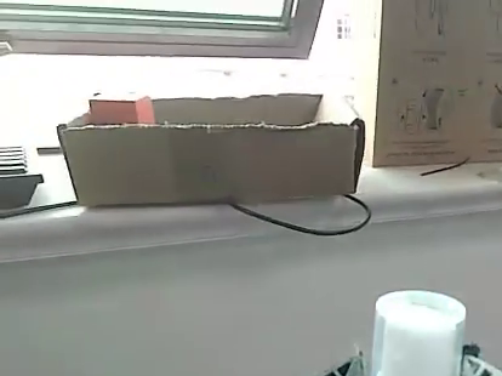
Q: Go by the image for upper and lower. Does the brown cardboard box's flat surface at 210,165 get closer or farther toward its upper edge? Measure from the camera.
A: Closer
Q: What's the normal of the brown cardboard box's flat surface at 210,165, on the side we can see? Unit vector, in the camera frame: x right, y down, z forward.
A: [0.05, 0.45, -0.89]
